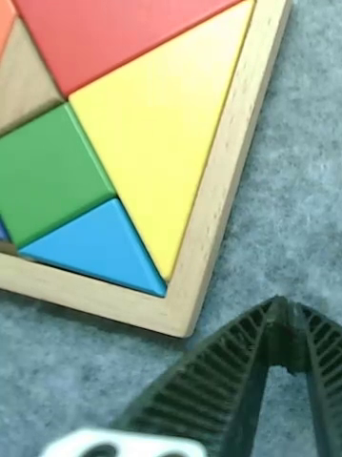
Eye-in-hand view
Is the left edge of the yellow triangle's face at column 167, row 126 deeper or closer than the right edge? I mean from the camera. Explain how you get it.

Normal (right, down, forward): [-0.30, -0.14, -0.94]
Result: deeper

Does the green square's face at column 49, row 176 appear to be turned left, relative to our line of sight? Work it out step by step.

Normal (right, down, forward): [-0.32, -0.13, -0.94]
Result: yes

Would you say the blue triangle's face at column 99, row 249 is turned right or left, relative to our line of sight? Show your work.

Normal (right, down, forward): [-0.32, -0.11, -0.94]
Result: left

